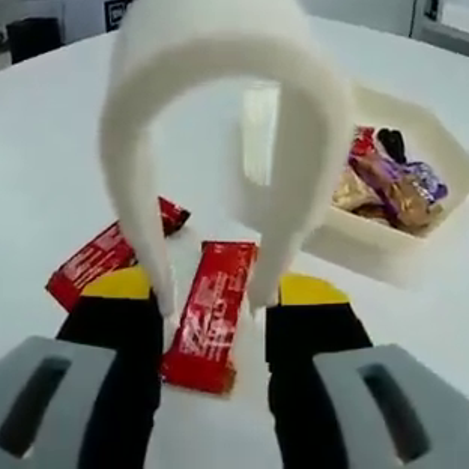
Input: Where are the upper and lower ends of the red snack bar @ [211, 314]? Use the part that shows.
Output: [230, 238] and [190, 389]
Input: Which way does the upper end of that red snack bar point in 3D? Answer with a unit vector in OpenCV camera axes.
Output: x=0.17, y=-0.79, z=0.60
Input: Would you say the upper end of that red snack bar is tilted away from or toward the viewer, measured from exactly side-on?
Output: Away.
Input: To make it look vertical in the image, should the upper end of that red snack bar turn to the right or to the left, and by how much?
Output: Turn it left by 15°.
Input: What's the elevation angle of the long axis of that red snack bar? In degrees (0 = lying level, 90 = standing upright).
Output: 2°.
